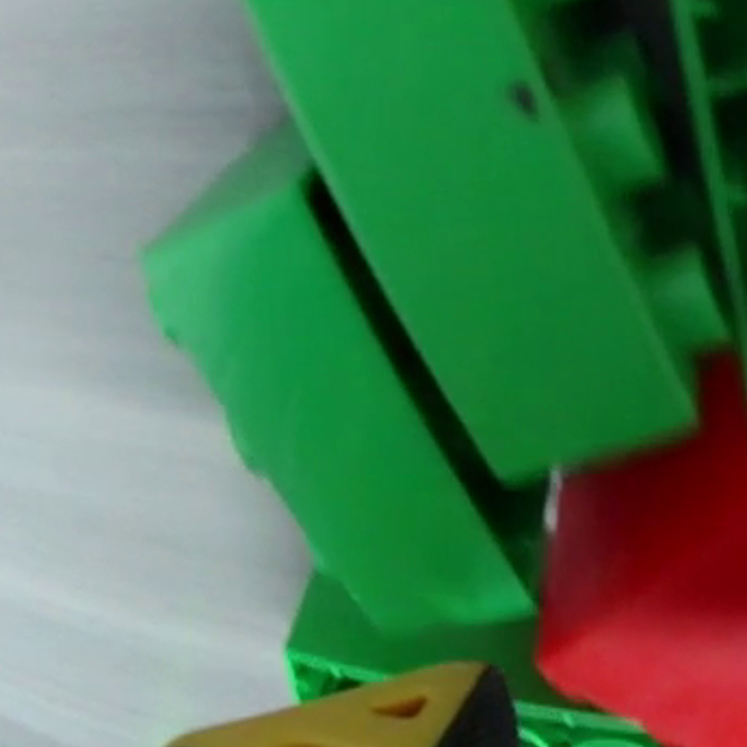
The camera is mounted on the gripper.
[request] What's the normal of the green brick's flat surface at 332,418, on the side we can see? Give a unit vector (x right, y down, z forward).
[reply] (-0.28, 0.54, -0.80)
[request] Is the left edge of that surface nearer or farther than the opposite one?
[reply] farther
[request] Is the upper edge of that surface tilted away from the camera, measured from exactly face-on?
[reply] no
